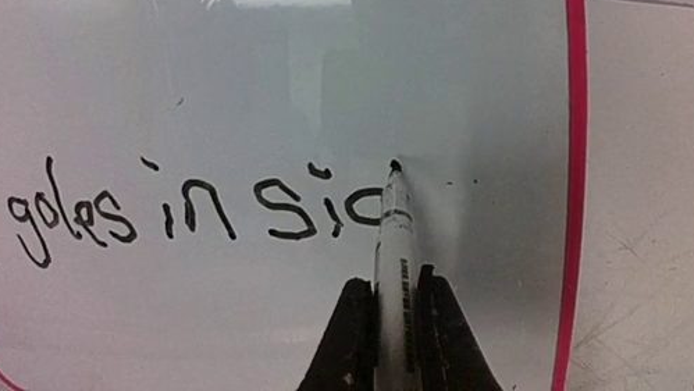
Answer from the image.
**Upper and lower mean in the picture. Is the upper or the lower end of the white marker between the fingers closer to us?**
Lower.

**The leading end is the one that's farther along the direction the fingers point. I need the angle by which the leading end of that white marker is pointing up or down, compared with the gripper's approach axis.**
Down by 17°.

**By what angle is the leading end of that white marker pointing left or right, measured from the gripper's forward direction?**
0°.

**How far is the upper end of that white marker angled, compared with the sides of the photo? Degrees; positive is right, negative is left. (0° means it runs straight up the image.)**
0

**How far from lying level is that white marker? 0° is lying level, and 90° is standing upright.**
30°.

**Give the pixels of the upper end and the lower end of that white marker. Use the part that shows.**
(396, 160) and (396, 390)

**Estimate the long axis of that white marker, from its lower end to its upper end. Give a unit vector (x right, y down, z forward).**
x=0.10, y=-0.44, z=0.89

